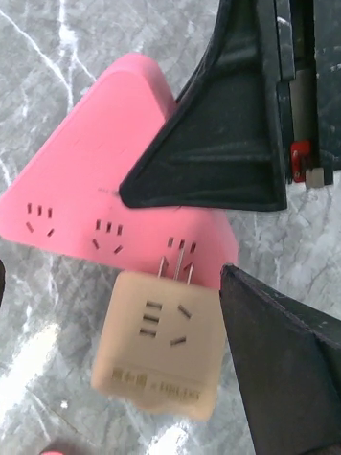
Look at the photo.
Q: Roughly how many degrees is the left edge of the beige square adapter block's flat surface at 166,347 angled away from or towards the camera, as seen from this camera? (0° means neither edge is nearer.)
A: 1 degree towards
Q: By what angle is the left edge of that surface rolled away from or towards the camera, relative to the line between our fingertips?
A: 5 degrees away
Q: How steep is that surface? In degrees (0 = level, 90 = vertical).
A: 7 degrees
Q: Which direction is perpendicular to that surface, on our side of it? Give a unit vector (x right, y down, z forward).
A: x=0.03, y=-0.26, z=-0.96
